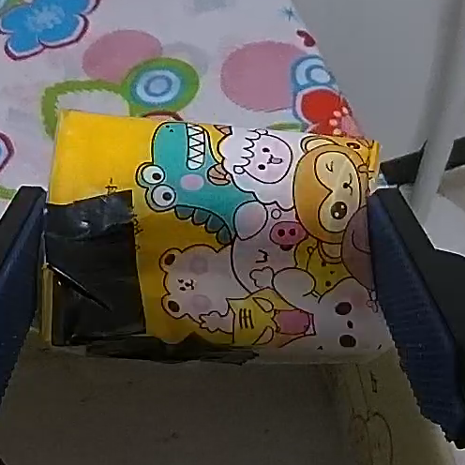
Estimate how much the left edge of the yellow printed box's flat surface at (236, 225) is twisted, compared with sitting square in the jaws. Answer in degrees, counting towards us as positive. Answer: 7
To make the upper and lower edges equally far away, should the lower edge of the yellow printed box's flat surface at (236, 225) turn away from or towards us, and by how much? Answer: turn it away from us by 8 degrees
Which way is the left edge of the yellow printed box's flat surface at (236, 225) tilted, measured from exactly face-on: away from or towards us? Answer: towards
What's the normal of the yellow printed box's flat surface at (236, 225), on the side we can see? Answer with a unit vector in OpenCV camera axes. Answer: [0.16, -0.12, -0.98]
